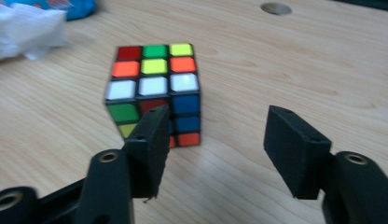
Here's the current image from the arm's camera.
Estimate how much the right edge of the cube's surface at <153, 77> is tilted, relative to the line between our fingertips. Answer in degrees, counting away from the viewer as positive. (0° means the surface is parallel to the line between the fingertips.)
0
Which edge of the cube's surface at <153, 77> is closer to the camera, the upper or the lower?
Lower.
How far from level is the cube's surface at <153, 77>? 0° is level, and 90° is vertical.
2 degrees.
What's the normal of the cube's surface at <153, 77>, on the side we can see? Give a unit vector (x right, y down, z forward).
x=0.00, y=-0.63, z=-0.78
